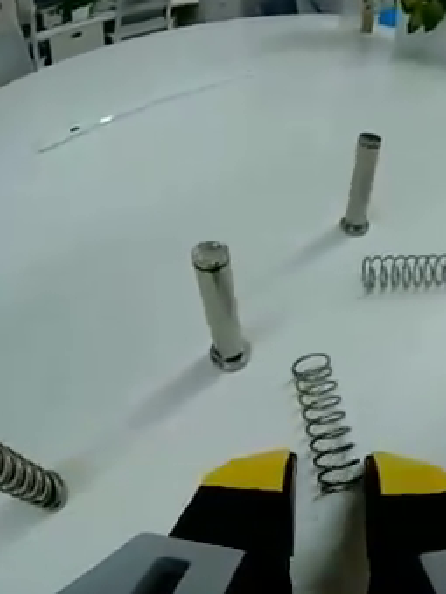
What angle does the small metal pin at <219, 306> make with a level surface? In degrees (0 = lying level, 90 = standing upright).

89°.

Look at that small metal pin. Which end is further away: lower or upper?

The lower end.

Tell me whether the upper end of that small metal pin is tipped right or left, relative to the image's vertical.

Left.

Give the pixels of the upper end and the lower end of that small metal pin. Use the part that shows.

<209, 241> and <232, 371>

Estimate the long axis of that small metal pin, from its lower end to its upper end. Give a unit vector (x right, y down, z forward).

x=-0.10, y=-0.65, z=-0.76

